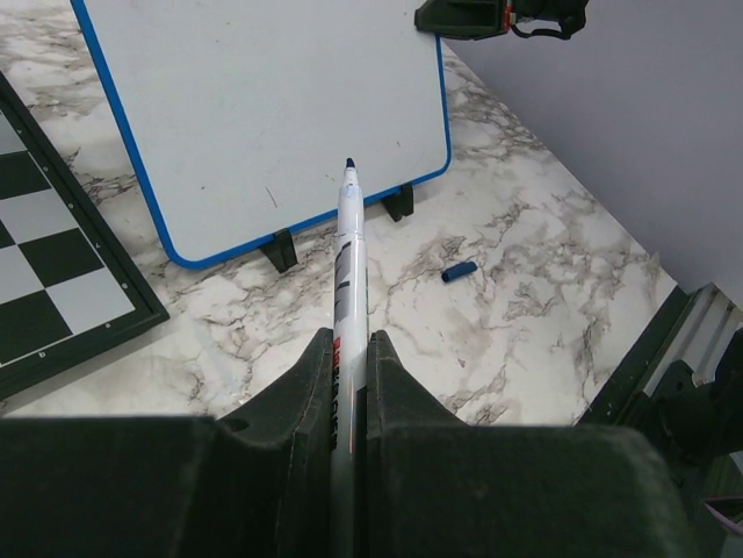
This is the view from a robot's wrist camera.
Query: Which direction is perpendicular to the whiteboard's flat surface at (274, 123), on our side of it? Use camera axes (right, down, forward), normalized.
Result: [0.56, 0.22, -0.80]
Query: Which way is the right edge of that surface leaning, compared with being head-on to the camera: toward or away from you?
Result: away
